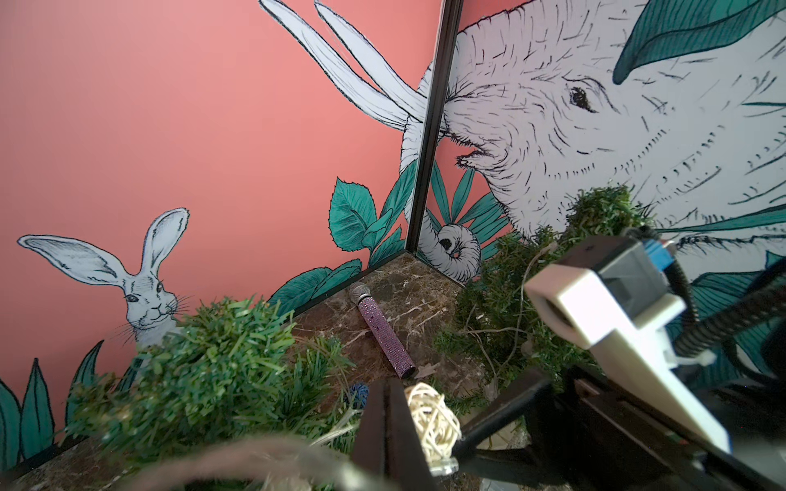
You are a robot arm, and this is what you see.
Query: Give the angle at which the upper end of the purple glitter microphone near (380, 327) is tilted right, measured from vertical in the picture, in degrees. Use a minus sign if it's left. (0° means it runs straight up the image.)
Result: -30
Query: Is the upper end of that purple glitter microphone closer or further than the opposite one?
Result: further
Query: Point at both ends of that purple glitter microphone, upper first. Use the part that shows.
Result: (353, 283) and (409, 376)
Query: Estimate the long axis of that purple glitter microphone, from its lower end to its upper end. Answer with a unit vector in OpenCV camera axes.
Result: x=-0.51, y=-0.57, z=0.65
